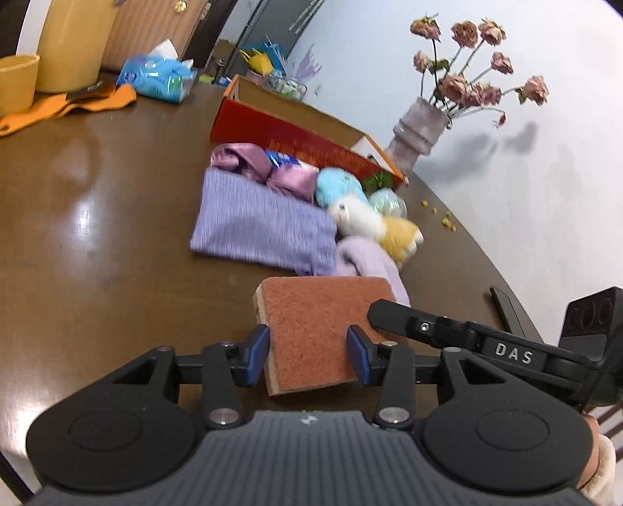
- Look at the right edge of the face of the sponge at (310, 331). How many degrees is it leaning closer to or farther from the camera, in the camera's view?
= farther by 19°
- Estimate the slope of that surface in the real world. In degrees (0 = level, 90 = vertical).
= 21°
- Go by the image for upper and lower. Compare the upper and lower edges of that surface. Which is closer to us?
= lower
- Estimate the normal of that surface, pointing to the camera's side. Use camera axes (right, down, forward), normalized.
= [0.31, -0.49, -0.81]
